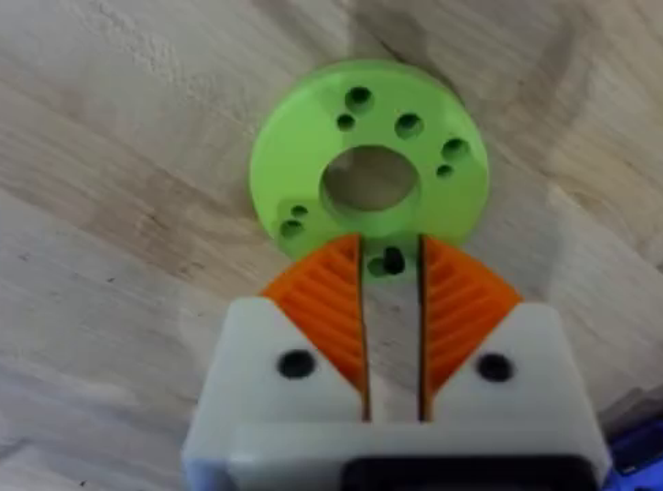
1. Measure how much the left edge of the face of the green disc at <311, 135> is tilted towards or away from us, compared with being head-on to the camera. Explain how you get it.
Normal (right, down, forward): (-0.04, 0.54, -0.84)
Result: 5 deg away.
